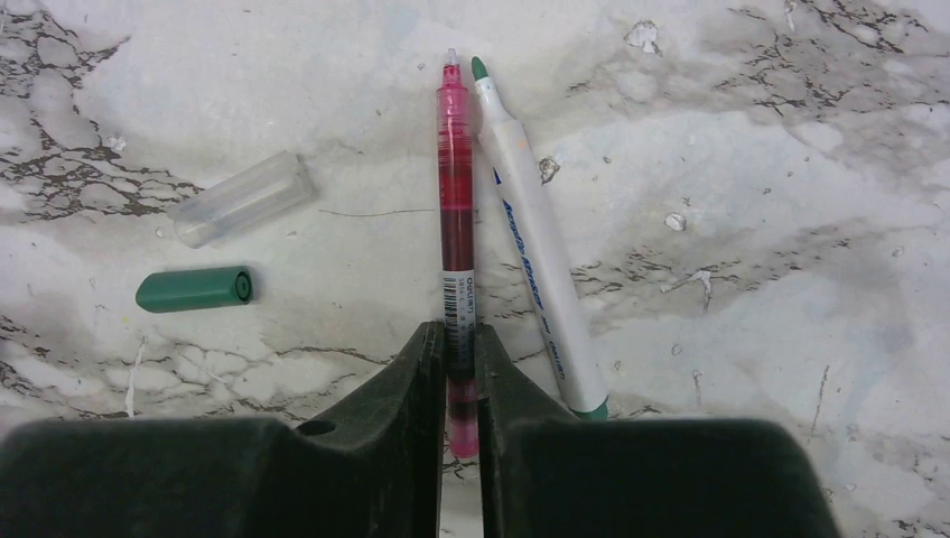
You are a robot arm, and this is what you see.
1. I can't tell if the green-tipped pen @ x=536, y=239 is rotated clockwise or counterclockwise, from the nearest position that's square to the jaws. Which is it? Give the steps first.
Ends: upper x=478, y=56; lower x=592, y=420
Axis, lower to upper (right, down, forward): x=-0.31, y=-0.95, z=-0.06
Fingers: x=0.00, y=-0.76, z=0.65
Result: Counterclockwise
